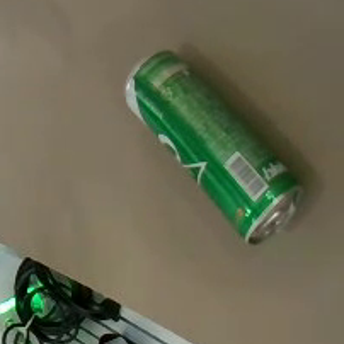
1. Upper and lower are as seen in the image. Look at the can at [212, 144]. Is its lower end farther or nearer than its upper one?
Nearer.
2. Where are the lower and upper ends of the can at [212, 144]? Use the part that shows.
[282, 228] and [136, 65]
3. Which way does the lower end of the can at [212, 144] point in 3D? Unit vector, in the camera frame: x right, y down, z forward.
x=0.61, y=0.69, z=-0.39
